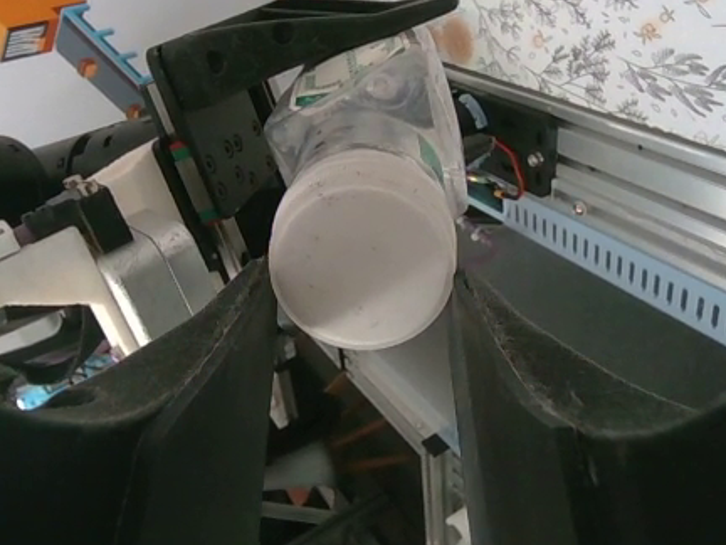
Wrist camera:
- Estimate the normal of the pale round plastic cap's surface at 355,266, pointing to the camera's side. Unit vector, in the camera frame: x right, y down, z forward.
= (-0.04, 0.39, -0.92)
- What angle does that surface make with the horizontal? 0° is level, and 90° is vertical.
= 58 degrees
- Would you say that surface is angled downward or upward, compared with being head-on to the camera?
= Down
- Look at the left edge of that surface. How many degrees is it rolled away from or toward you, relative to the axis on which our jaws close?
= 1 degree away
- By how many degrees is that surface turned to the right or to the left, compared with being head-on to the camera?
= 3 degrees left
